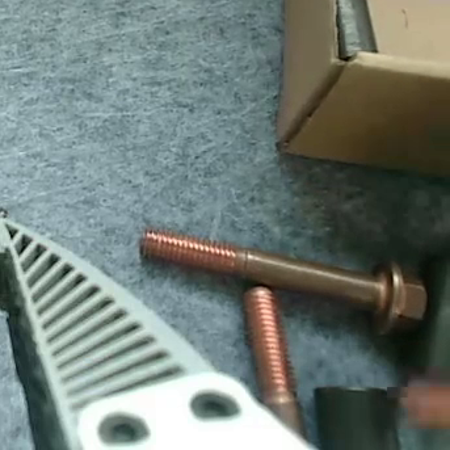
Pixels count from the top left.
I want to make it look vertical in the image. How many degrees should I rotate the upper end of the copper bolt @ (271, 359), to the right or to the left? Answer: turn it 13° right
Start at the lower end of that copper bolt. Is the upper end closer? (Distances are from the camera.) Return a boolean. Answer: false
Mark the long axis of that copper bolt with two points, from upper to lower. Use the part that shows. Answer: (255, 287) and (289, 437)
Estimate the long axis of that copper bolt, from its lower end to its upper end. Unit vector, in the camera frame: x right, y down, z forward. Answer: [-0.17, -0.92, 0.36]
